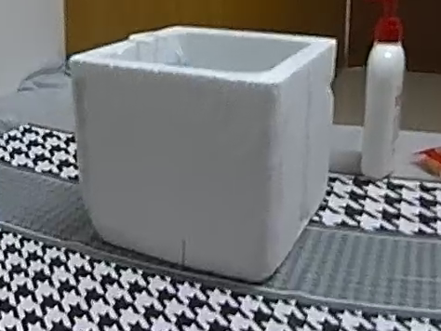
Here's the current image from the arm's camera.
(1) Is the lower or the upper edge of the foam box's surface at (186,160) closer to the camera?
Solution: the upper edge
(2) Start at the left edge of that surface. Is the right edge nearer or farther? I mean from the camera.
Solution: nearer
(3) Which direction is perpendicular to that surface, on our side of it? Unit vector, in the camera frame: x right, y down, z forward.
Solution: (-0.41, 0.35, -0.84)
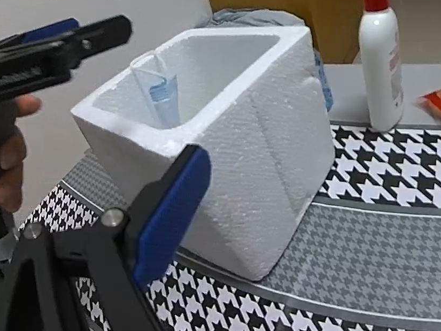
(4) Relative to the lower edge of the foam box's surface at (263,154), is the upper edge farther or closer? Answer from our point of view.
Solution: closer
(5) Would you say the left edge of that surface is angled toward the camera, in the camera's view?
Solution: yes
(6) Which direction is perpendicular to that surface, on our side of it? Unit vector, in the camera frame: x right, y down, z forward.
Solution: (0.73, 0.21, -0.65)
